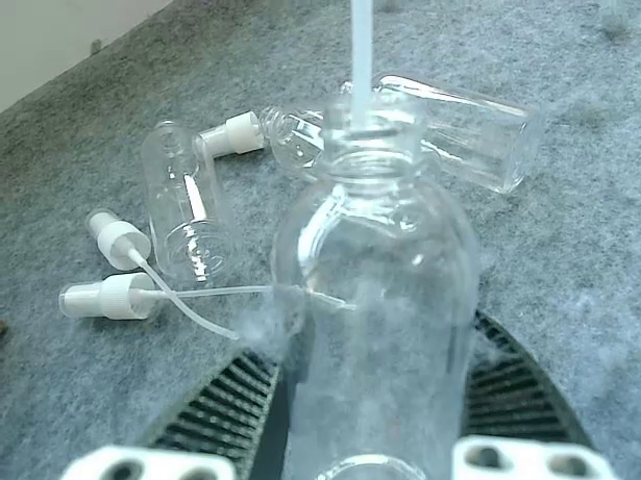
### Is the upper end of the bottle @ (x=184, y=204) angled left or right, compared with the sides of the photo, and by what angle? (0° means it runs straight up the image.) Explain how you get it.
Ends: upper (x=167, y=120); lower (x=201, y=284)
Result: Left by 12 degrees.

